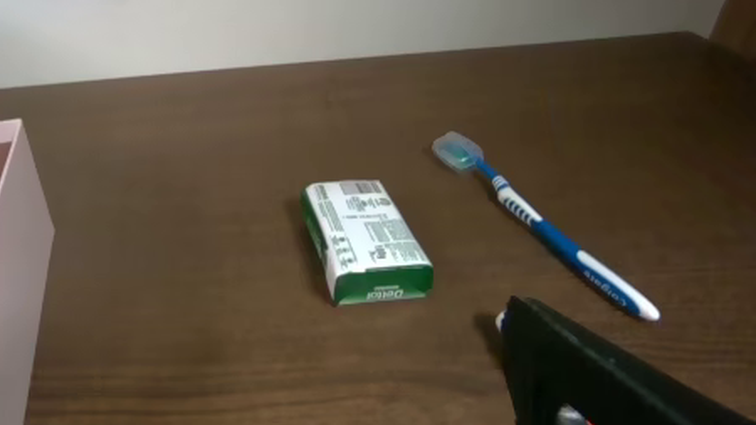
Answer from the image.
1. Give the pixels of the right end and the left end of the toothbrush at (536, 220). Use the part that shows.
(651, 324) and (442, 135)
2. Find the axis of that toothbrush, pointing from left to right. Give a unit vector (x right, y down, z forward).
[0.40, 0.59, -0.70]
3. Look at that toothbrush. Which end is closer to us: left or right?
Right.
